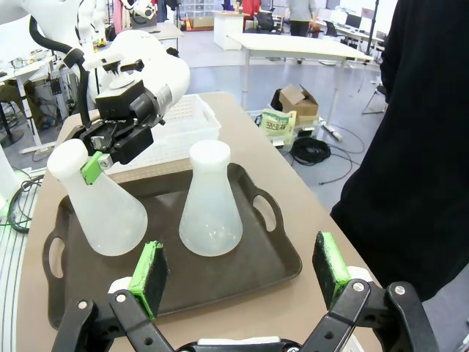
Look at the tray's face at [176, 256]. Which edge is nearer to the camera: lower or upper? Lower
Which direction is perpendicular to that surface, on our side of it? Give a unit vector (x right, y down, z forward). x=0.04, y=-0.76, z=-0.65
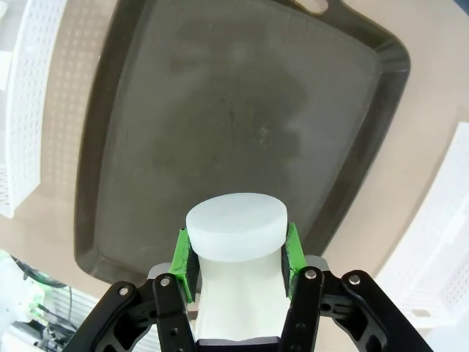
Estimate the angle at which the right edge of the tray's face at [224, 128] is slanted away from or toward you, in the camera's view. 2 degrees toward
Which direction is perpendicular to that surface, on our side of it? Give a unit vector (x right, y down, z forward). x=0.00, y=0.36, z=-0.93
